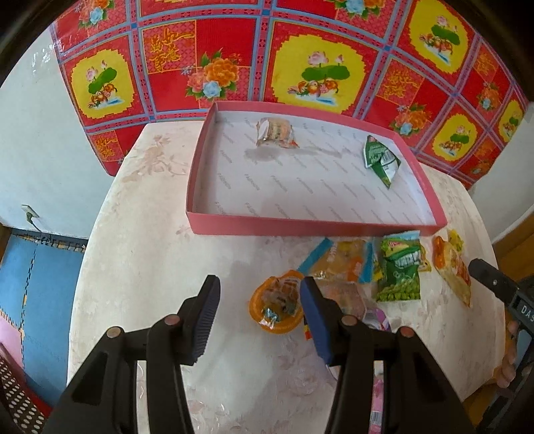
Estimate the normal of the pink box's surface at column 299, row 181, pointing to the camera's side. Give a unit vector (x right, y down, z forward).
[0.14, -0.51, -0.85]
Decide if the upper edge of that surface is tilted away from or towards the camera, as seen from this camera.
Away.
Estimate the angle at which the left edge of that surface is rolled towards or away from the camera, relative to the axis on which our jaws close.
5° towards.
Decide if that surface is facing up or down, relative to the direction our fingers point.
Up.
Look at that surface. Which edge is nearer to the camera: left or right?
Left.
